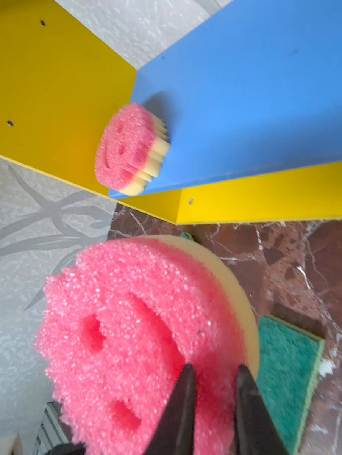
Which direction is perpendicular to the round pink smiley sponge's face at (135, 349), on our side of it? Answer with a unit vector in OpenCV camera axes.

[-0.60, 0.04, -0.80]

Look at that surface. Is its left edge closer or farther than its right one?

farther

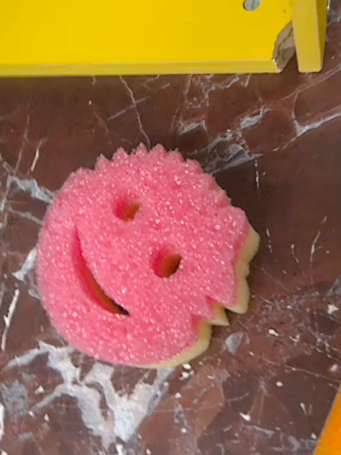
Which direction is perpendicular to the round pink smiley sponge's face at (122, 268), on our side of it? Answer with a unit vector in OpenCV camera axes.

[-0.32, -0.31, -0.90]

